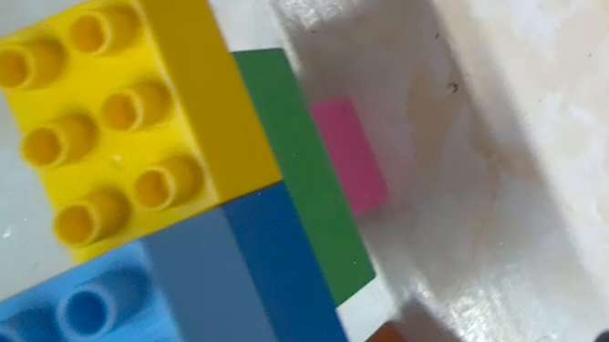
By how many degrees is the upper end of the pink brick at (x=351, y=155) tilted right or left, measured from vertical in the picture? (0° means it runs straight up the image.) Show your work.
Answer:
Ends: upper (x=329, y=100); lower (x=374, y=209)
Result: 22° left.
